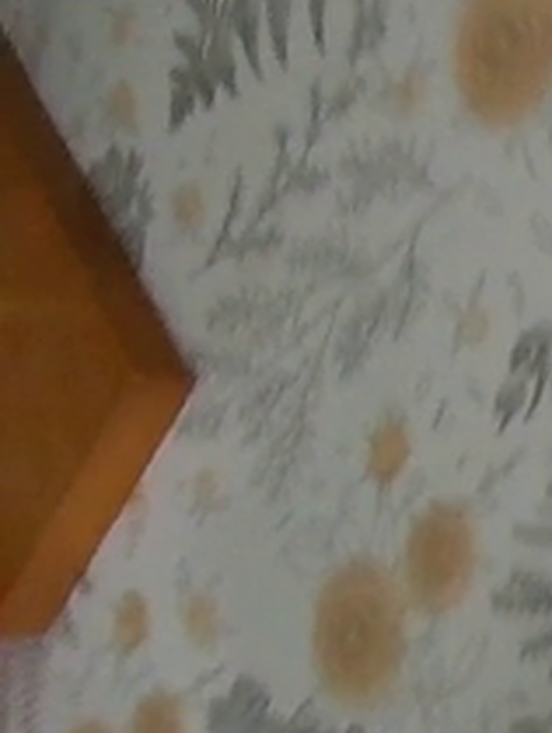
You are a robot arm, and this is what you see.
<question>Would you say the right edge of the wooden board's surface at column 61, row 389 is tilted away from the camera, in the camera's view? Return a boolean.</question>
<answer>false</answer>
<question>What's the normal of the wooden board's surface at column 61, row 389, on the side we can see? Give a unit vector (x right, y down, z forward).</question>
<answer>(-0.86, -0.07, -0.51)</answer>
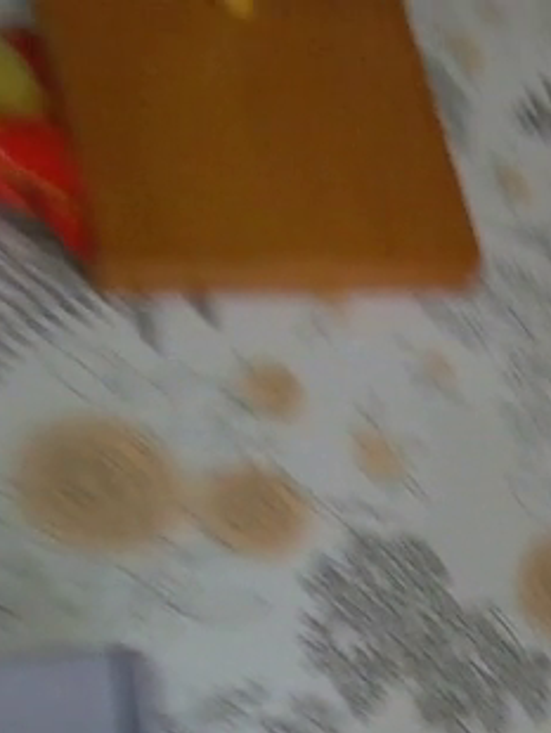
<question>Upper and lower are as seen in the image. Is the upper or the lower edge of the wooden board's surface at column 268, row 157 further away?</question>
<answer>upper</answer>
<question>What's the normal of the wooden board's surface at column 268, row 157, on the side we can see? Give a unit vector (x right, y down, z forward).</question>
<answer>(0.22, -0.44, -0.87)</answer>
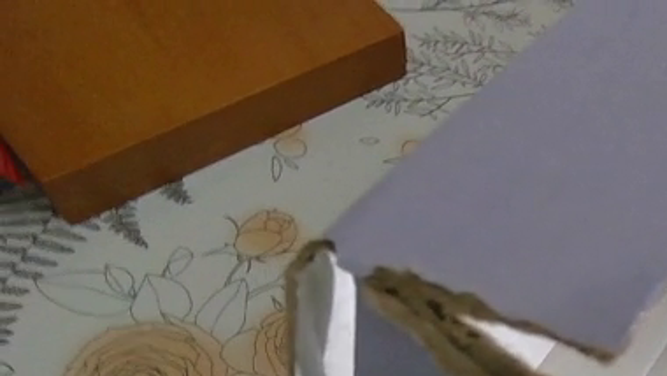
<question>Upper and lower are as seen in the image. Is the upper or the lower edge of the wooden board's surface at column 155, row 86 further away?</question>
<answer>upper</answer>
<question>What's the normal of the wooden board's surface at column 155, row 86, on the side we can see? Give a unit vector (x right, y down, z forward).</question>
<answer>(-0.06, -0.66, -0.75)</answer>
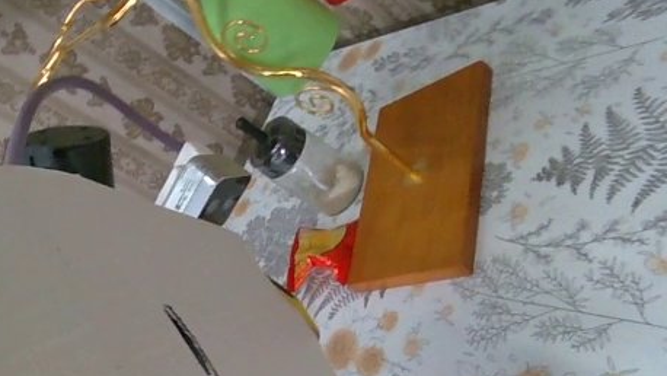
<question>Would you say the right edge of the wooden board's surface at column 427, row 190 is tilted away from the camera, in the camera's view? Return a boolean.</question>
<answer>false</answer>
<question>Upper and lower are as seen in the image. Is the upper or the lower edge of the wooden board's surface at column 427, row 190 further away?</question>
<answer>upper</answer>
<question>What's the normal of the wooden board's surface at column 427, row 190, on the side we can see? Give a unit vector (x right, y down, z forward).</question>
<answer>(-0.68, -0.47, -0.56)</answer>
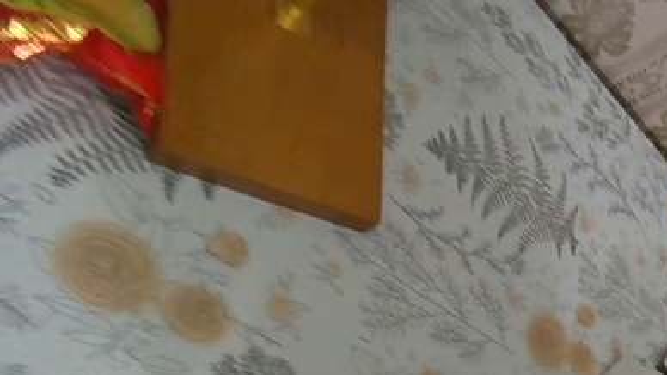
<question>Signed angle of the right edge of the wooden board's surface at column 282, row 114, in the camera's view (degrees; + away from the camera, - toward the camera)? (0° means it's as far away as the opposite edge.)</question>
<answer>31</answer>
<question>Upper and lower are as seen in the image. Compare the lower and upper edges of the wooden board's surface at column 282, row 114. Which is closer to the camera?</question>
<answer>lower</answer>
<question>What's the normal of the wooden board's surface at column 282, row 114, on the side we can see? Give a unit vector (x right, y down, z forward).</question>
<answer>(0.52, -0.34, -0.79)</answer>
